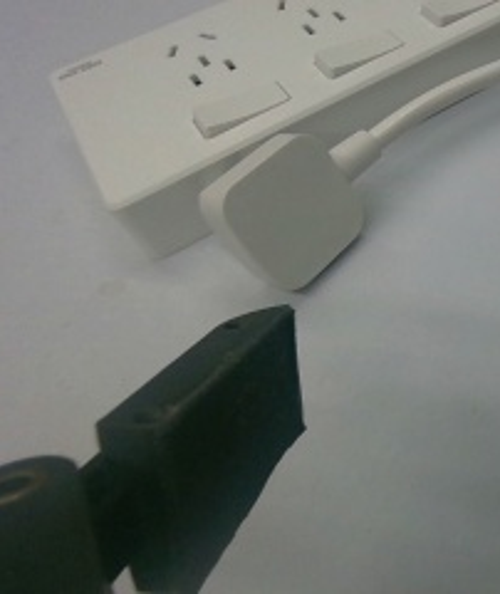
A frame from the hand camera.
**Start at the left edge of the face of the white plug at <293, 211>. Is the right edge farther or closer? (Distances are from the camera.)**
Farther.

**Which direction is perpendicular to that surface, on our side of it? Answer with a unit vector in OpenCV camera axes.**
(0.41, 0.22, -0.89)

